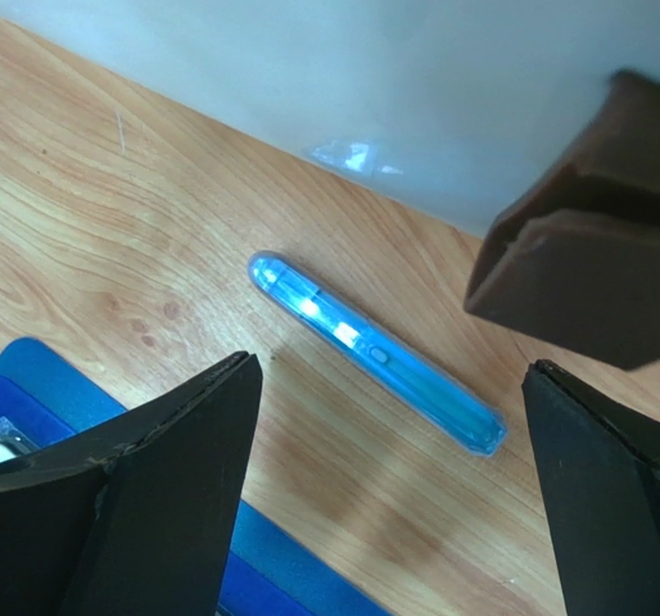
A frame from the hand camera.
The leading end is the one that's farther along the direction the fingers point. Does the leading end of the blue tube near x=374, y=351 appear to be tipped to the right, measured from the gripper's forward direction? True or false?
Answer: False.
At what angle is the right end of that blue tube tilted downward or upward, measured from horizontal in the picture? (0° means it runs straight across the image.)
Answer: 37° downward.
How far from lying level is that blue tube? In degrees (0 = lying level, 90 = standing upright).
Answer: 8°.
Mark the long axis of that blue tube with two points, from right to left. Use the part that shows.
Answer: x=500, y=444 and x=250, y=259
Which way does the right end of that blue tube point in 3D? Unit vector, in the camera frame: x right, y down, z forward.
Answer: (0.78, 0.58, -0.23)
